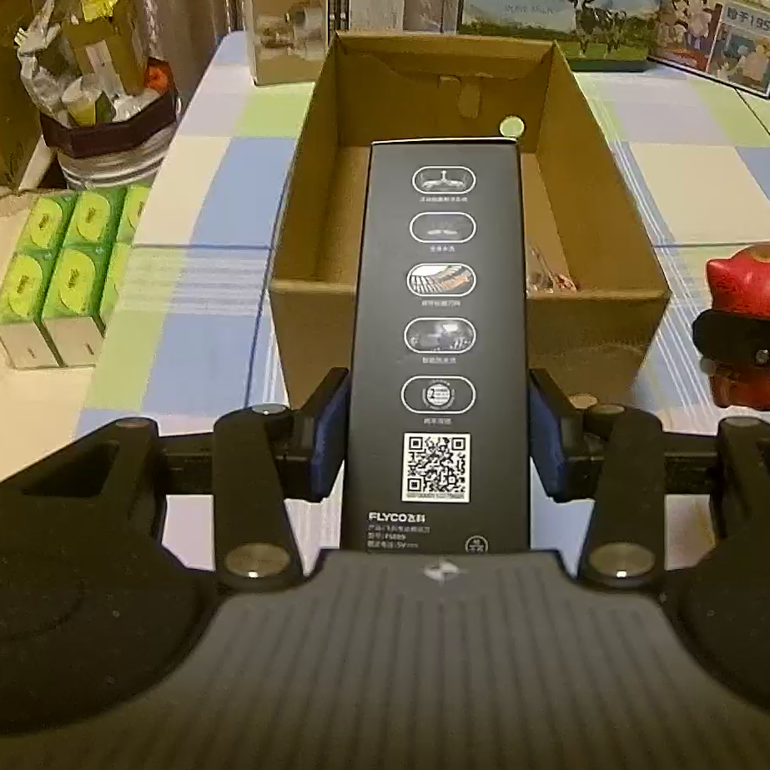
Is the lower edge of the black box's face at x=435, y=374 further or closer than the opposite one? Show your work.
Normal (right, down, forward): [-0.11, -0.30, -0.95]
Result: Closer
